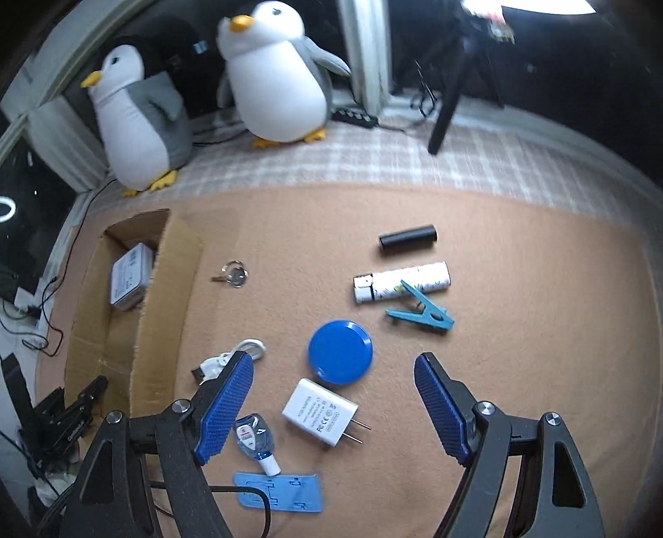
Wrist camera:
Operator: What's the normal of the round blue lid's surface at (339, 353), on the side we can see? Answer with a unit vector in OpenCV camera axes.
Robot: (-0.17, -0.37, -0.91)
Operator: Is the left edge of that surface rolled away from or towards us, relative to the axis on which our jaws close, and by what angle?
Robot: 10 deg away from us
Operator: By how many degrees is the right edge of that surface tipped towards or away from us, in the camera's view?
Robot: 8 deg towards us
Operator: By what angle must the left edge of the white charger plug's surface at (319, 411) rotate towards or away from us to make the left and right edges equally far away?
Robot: turn it 12 deg towards us
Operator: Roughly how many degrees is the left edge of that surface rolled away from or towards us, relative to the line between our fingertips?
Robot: 10 deg away from us
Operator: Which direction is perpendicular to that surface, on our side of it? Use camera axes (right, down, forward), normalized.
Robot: (-0.17, -0.44, -0.88)
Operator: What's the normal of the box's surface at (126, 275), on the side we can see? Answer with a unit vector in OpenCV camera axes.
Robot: (-0.15, -0.43, -0.89)
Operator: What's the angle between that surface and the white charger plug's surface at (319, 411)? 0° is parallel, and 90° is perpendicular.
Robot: 1 deg
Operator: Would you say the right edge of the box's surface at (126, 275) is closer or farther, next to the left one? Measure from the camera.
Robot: closer
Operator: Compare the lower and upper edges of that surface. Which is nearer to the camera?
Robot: the lower edge
